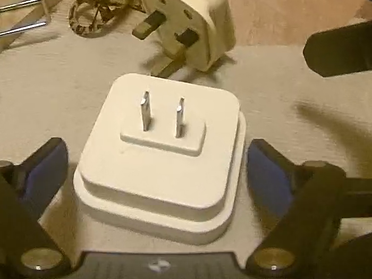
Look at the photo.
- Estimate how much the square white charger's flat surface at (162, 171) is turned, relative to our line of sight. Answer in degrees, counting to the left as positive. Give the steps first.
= Normal (right, down, forward): (0.04, -0.51, -0.86)
Result: 0
